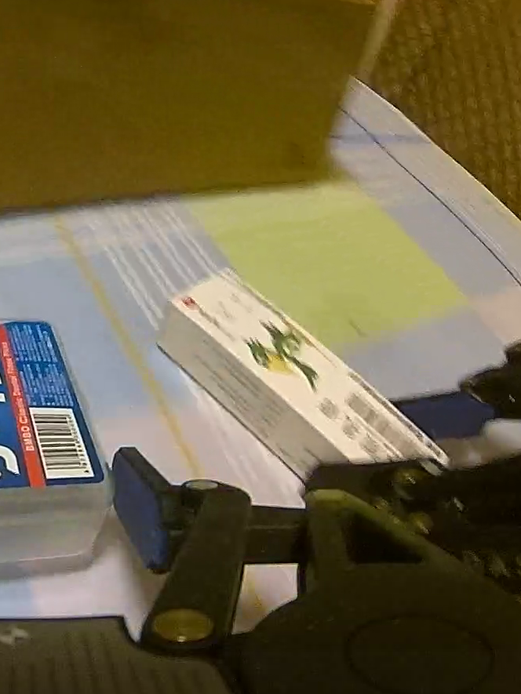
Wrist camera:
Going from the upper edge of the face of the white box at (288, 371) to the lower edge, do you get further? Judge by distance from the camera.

Nope

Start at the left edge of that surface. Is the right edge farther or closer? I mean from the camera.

Farther

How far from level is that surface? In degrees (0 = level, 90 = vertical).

2°

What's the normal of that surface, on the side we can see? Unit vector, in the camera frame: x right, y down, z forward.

[0.32, -0.65, -0.68]

